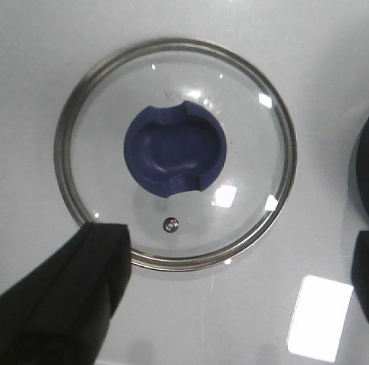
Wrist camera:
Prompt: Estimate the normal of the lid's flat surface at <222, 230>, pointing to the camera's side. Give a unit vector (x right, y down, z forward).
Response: [-0.07, 0.00, -1.00]

